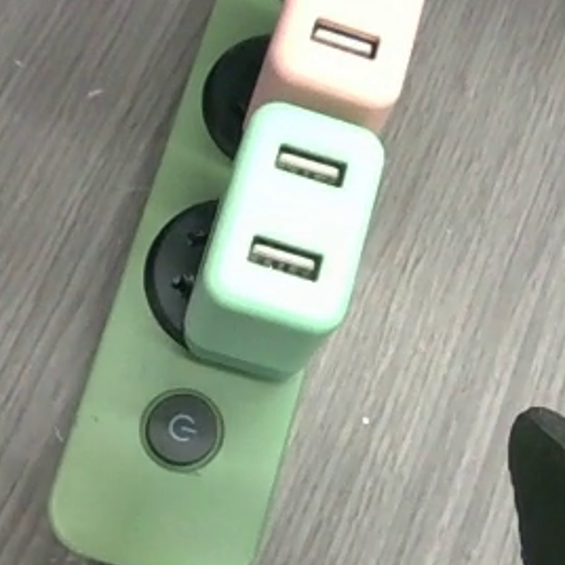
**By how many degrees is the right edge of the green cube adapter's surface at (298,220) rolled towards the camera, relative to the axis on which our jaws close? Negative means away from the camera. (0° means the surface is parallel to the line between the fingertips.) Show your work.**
Normal (right, down, forward): [0.16, -0.28, -0.95]
Line between the fingertips: [1.00, 0.00, 0.03]
Result: -8

